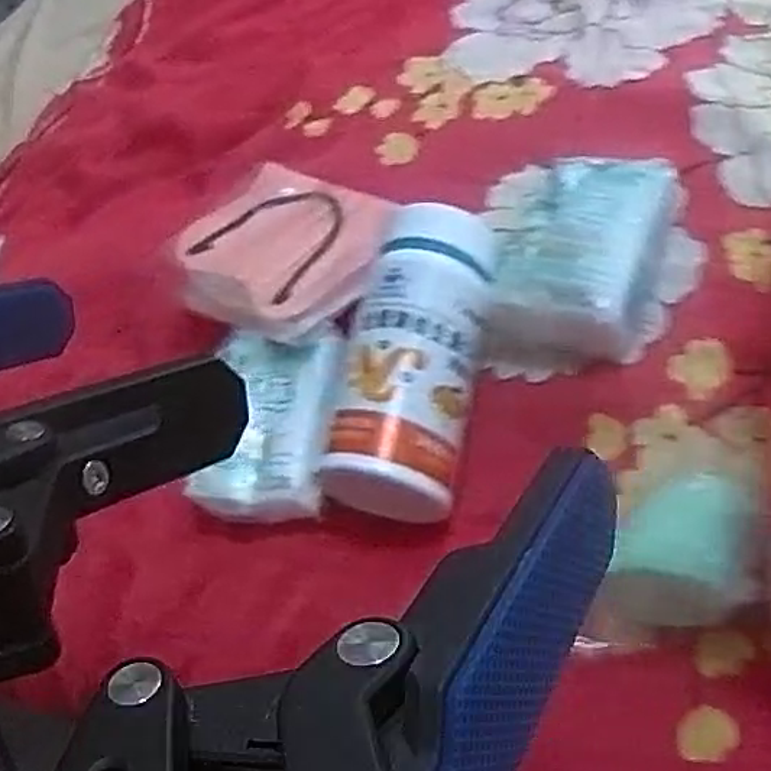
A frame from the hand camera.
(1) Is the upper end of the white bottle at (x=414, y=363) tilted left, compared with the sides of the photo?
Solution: nope
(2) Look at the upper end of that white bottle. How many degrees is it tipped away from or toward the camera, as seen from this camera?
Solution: 26 deg away
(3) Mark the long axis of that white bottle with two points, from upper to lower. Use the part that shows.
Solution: (x=452, y=206) and (x=386, y=521)
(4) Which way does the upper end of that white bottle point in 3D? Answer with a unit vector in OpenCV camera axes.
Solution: x=0.22, y=-0.89, z=0.39
